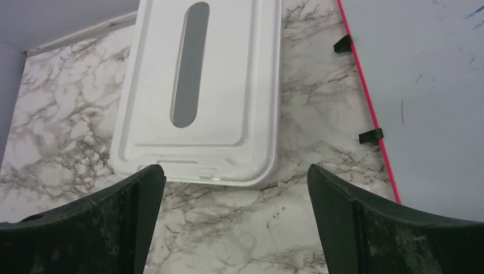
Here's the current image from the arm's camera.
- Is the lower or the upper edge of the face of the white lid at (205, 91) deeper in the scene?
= The upper edge.
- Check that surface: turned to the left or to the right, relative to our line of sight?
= Left.
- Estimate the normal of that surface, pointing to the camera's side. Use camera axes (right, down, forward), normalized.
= [-0.35, -0.23, -0.91]
